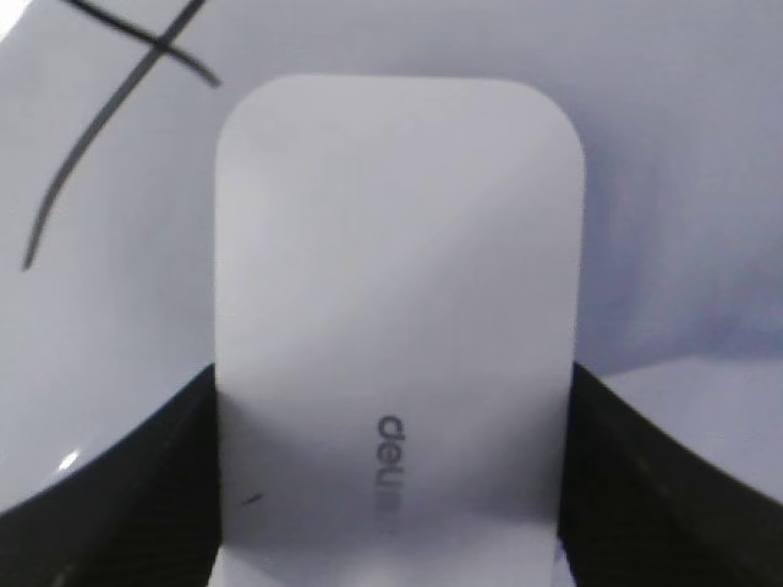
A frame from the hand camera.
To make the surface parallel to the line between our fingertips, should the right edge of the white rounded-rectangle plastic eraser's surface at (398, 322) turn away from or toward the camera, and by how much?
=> Turn it away from the camera by 1°.
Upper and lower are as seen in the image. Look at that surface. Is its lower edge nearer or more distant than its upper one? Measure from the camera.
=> More distant.
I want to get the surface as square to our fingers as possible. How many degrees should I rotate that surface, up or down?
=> Turn it down by 18°.
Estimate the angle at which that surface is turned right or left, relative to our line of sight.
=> Right by 1°.
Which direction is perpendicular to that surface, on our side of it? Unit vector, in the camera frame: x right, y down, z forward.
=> (0.00, 0.16, -0.99)
